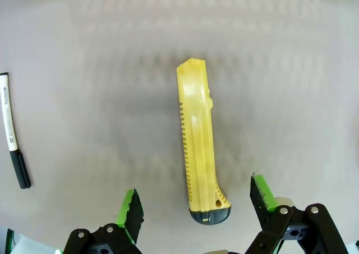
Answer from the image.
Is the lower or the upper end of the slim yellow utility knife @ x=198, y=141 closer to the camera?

the upper end

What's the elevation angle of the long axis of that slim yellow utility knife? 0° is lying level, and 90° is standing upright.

5 deg

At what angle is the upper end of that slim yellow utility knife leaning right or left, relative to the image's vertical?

6 deg left

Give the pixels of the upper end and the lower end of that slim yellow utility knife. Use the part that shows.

x=189, y=58 and x=205, y=225

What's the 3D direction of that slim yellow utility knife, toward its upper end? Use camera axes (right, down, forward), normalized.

x=-0.11, y=-0.98, z=-0.18

